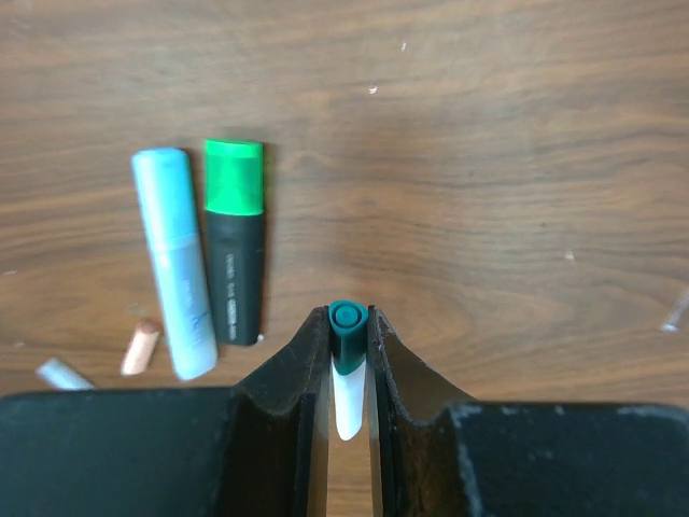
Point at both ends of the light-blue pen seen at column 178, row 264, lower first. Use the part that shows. column 198, row 377 and column 160, row 148
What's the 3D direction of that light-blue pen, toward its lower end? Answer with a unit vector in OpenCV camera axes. x=0.02, y=0.95, z=0.32
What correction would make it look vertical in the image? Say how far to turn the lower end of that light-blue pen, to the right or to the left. turn it 9 degrees left
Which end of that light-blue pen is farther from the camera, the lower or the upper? lower
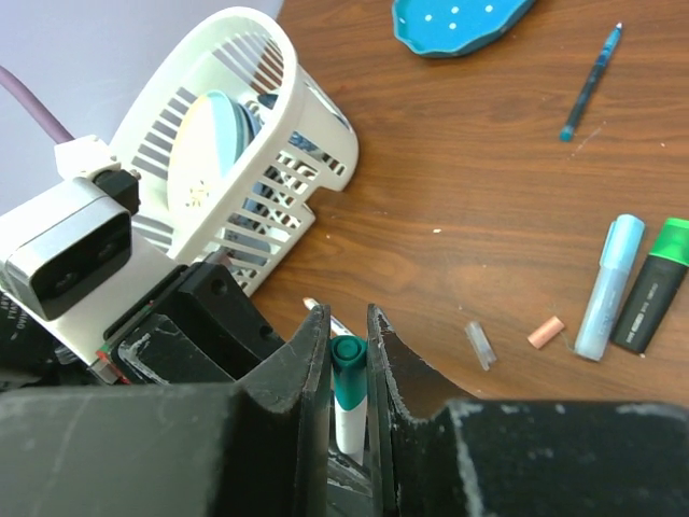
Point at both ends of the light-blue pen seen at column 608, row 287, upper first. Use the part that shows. column 631, row 215 and column 586, row 358
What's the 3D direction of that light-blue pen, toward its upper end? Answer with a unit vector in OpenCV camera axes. x=0.34, y=-0.94, z=0.08
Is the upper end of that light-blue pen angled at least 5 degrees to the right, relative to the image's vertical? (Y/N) Y
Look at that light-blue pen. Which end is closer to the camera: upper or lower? lower
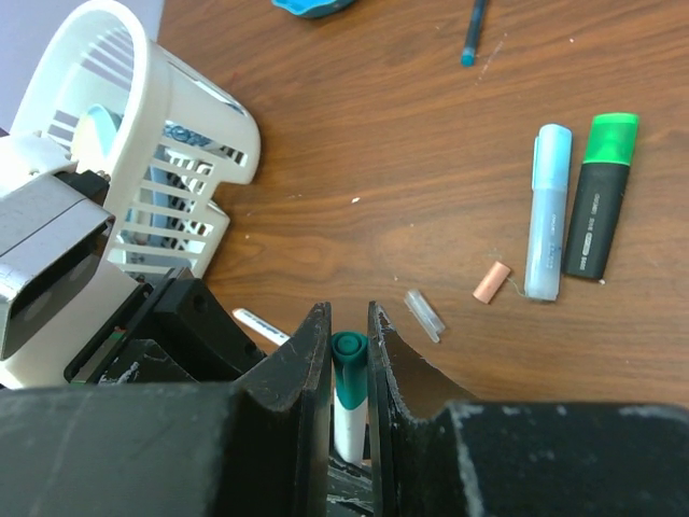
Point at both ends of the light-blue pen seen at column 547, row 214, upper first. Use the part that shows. column 553, row 124 and column 541, row 300
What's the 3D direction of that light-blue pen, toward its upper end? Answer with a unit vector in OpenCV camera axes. x=0.11, y=-0.99, z=0.11
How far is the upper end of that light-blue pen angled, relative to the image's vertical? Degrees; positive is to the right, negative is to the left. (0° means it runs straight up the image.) 4
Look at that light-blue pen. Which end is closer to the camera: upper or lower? lower
